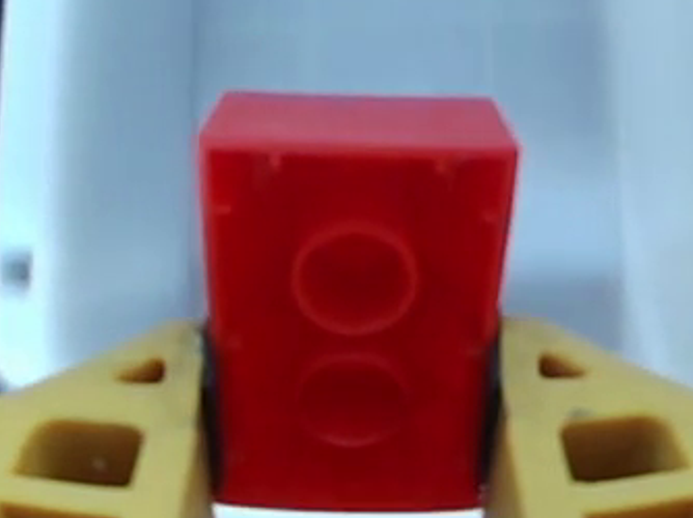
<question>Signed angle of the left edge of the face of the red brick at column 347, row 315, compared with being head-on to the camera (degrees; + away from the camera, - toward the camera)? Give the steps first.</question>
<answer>Normal (right, down, forward): x=-0.02, y=0.42, z=-0.91
Result: 1</answer>
